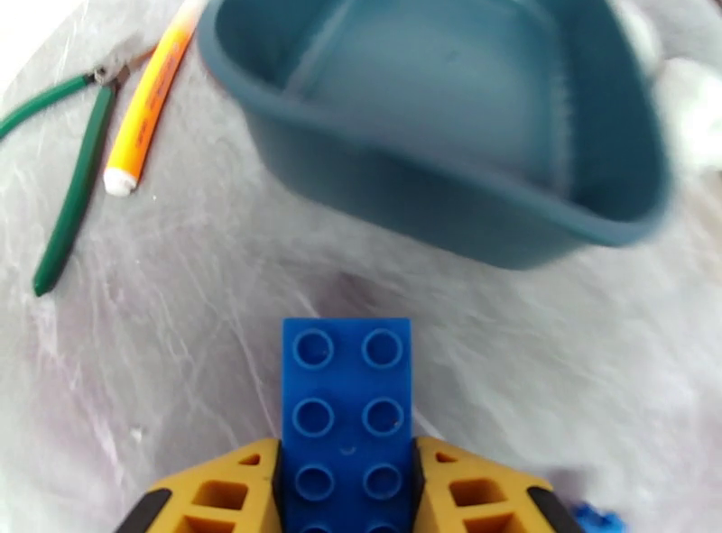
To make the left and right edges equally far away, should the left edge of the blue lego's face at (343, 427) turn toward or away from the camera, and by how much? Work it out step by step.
Normal (right, down, forward): [0.07, -0.31, -0.95]
Result: Turn it away from the camera by 1°
